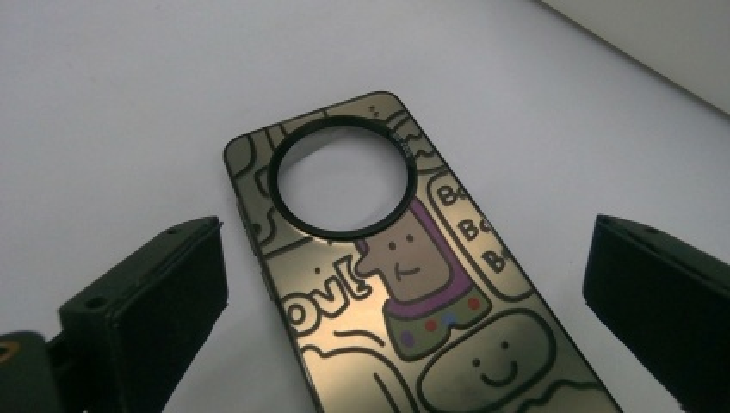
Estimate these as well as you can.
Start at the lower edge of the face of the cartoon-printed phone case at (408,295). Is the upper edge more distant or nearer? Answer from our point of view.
more distant
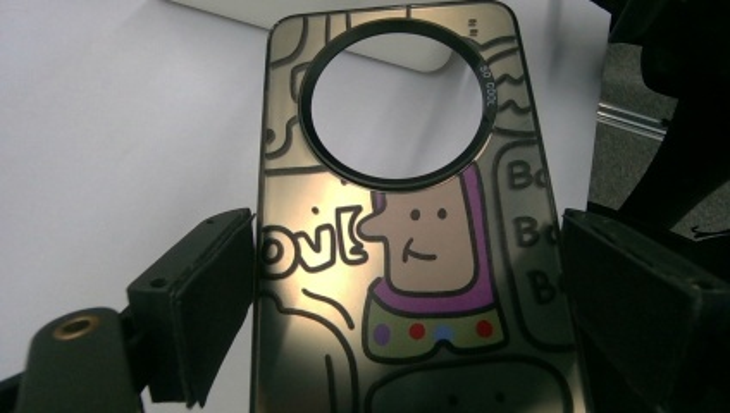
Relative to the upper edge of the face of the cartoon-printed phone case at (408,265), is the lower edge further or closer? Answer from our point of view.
closer
